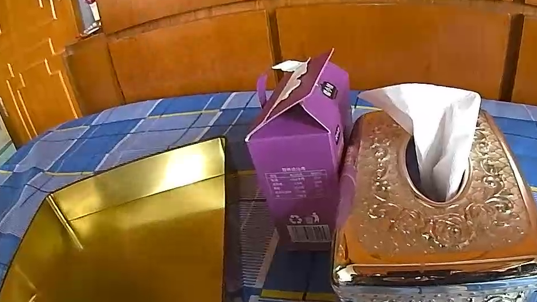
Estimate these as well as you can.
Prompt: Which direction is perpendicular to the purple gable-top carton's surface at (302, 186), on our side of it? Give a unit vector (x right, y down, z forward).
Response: x=-0.24, y=0.56, z=-0.79

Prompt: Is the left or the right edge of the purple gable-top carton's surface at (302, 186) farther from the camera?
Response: the left edge

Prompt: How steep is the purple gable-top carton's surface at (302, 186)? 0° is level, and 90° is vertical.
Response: 89 degrees

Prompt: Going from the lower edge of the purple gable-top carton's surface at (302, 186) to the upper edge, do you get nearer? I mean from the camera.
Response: yep

